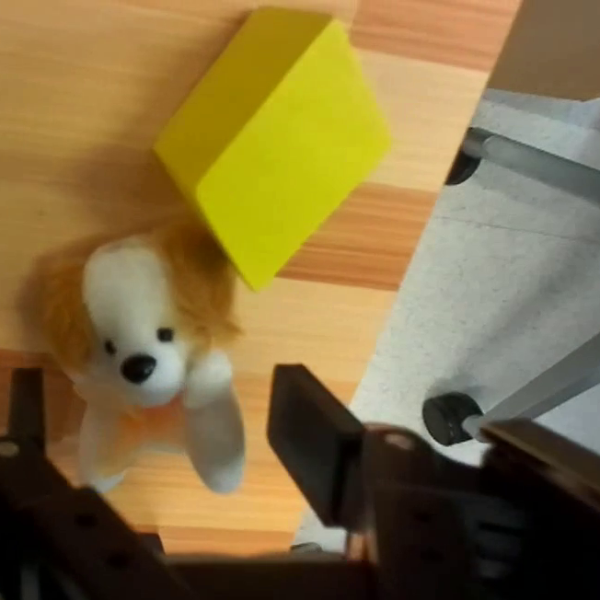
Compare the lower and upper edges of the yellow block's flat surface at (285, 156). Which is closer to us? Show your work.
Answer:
Normal (right, down, forward): [0.42, 0.43, -0.80]
Result: upper
